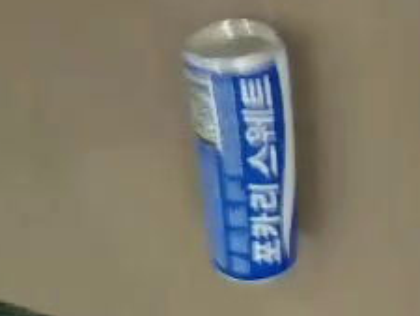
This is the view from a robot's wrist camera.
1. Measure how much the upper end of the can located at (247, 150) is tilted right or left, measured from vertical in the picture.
6° left
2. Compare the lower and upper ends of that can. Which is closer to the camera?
upper
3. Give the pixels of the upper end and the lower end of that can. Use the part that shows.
(229, 19) and (255, 281)
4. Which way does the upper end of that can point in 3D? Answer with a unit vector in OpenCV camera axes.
[-0.11, -0.87, -0.48]
